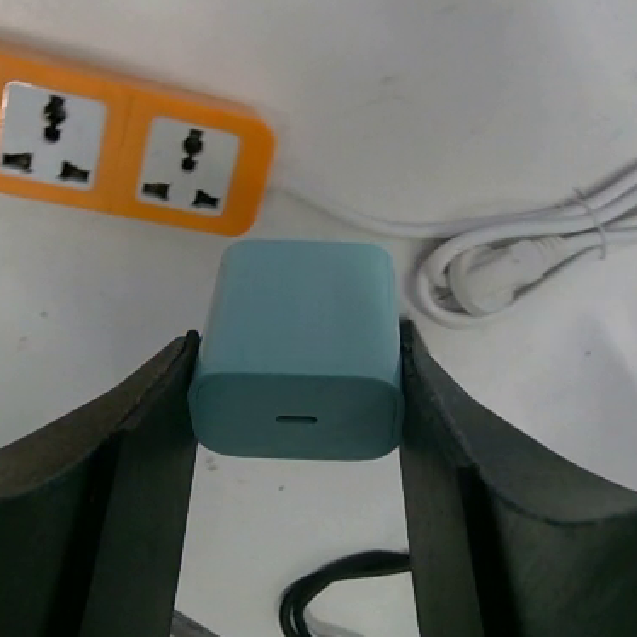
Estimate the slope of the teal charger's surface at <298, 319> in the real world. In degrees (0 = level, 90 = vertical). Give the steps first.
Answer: Normal (right, down, forward): (0.02, -0.74, -0.67)
Up: (0.25, 0.45, -0.86)
Result: 76°
